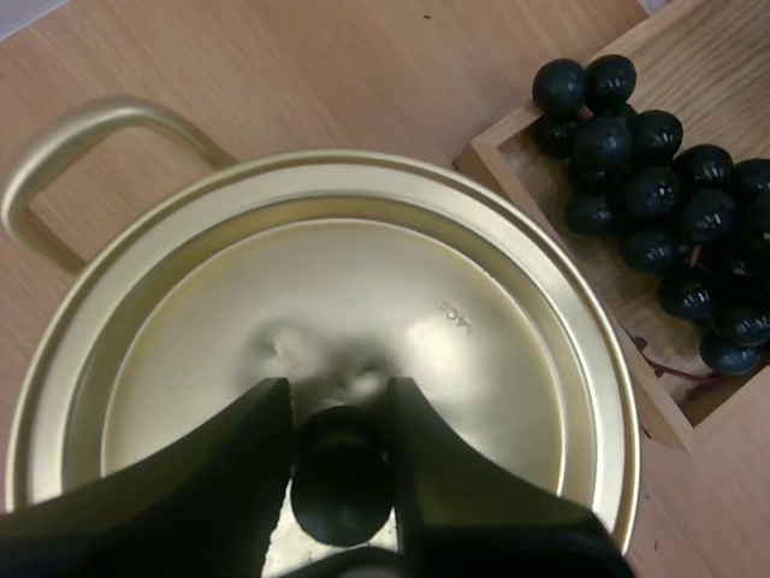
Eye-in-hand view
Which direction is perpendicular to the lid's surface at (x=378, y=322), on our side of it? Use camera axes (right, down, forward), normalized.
(0.07, 0.01, -1.00)
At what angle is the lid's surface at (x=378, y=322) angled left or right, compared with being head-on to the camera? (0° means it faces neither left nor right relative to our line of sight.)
3 degrees right.
